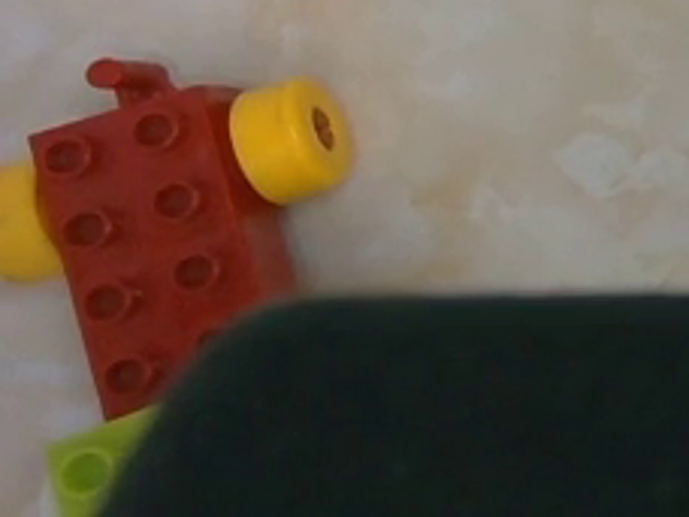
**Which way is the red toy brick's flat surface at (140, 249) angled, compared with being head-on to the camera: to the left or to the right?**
Left

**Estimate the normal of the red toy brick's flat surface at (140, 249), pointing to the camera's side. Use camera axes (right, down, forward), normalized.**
[-0.32, 0.01, -0.95]

